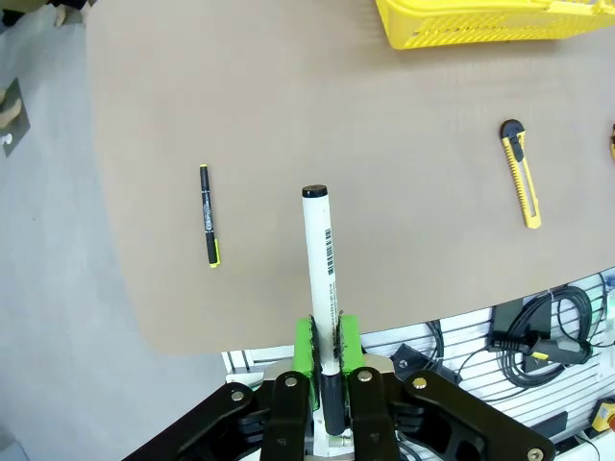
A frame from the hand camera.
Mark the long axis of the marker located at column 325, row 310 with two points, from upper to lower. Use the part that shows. column 313, row 185 and column 336, row 434
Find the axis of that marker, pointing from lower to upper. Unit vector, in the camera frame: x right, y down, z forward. (-0.10, -0.96, -0.25)
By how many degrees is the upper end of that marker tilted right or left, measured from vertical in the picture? left by 5 degrees
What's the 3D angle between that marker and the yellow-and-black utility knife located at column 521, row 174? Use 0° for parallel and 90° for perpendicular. 16 degrees
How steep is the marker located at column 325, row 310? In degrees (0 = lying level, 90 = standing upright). 6 degrees
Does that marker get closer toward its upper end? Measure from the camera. yep
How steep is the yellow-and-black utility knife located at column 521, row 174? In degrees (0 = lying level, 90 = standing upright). 4 degrees
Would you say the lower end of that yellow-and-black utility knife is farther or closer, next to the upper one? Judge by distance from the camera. farther
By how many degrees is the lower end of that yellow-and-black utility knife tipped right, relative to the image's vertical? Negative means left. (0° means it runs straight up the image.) 14
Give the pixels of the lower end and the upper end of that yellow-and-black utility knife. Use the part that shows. column 534, row 228 and column 506, row 120
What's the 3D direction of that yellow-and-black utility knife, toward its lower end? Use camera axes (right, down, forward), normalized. (0.37, 0.91, 0.18)
